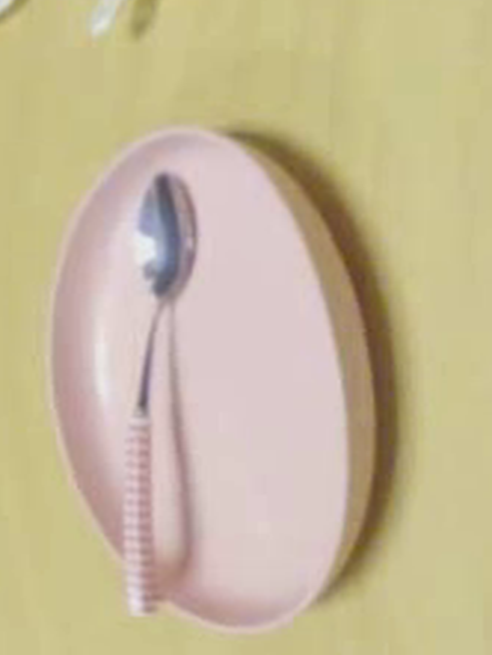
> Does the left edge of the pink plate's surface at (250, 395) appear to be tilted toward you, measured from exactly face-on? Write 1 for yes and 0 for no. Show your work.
Normal (right, down, forward): (-0.76, 0.06, -0.65)
Result: 0
